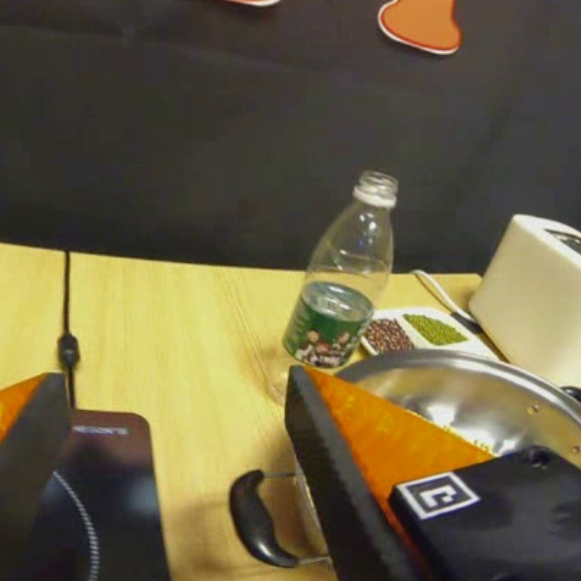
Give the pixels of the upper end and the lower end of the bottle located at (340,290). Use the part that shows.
(384,174) and (284,402)
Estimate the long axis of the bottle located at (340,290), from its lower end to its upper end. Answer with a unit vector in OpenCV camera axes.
(0.31, -0.88, -0.37)
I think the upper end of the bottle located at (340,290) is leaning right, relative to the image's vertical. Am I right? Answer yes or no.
Yes
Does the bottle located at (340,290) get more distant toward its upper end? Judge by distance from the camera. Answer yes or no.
No
